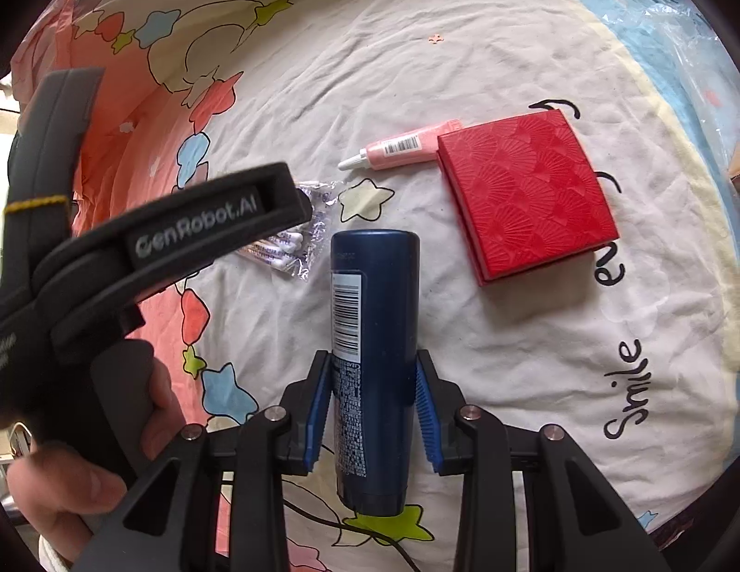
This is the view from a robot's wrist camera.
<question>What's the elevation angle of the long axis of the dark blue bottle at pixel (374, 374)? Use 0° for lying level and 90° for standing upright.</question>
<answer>3 degrees</answer>
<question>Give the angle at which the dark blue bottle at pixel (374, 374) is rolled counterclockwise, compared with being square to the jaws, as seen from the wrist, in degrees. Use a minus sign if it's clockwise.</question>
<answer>0</answer>
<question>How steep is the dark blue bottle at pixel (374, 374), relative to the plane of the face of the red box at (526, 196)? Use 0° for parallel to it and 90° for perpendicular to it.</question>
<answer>3 degrees</answer>
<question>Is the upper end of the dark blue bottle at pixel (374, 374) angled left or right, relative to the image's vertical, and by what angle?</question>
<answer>right by 1 degree</answer>
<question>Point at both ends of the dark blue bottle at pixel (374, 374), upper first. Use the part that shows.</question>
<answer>(375, 229) and (372, 516)</answer>
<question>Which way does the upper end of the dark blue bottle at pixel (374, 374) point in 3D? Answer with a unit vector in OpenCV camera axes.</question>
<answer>(0.01, -1.00, -0.02)</answer>
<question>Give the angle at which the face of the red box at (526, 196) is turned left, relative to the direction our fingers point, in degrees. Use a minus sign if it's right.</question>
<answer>19</answer>
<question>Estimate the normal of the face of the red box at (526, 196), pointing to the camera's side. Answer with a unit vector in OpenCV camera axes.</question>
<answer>(-0.31, -0.03, -0.95)</answer>
